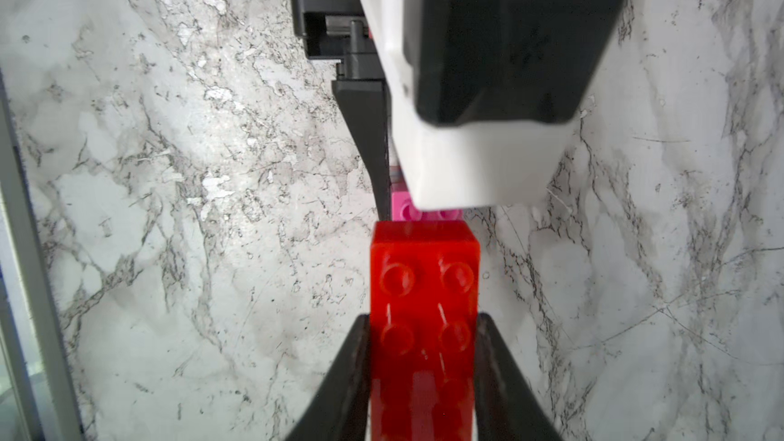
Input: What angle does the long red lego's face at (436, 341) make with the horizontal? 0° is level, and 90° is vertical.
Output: 7°.
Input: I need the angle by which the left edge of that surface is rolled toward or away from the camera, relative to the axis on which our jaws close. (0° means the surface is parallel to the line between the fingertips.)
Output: Toward by 5°.
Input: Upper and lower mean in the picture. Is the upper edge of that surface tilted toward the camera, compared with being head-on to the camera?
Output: Yes.
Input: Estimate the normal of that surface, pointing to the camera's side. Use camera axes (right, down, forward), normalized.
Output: (-0.03, 0.23, -0.97)
